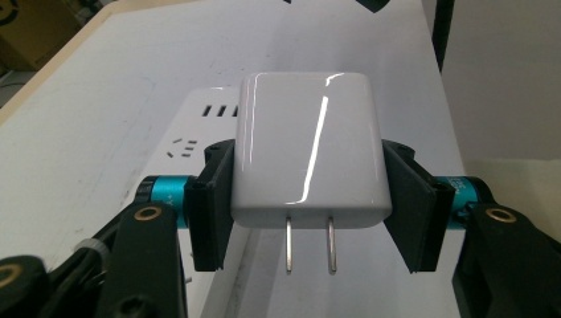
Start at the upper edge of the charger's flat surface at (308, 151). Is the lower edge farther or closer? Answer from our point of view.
closer
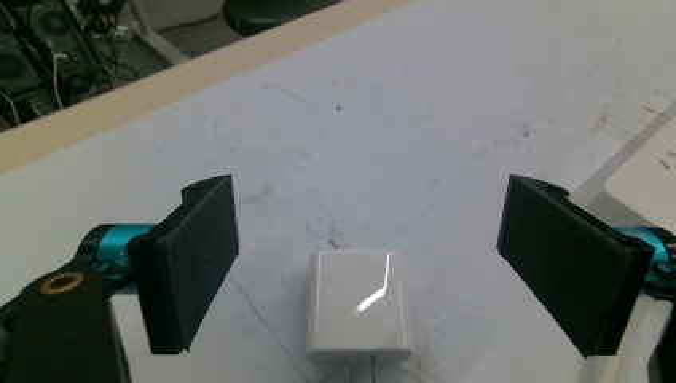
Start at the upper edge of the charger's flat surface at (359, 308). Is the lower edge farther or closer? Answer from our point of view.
closer
